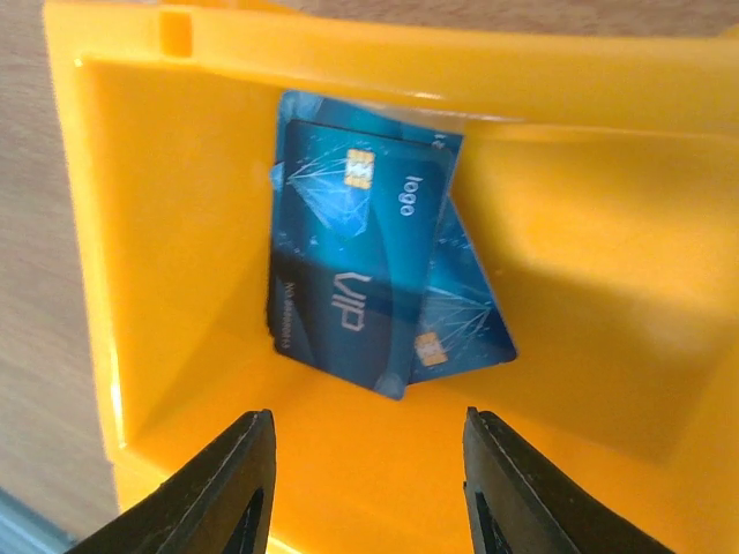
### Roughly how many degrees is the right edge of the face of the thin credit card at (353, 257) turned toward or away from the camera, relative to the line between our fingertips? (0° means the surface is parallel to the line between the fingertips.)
23 degrees toward.

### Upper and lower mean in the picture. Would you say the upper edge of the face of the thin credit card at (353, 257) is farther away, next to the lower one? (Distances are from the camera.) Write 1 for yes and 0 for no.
0

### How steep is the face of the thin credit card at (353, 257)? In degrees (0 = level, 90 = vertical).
1 degree.

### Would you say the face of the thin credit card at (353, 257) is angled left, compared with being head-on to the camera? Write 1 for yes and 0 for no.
1

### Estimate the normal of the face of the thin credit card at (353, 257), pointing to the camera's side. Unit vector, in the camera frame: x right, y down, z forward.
(-0.39, 0.33, -0.86)

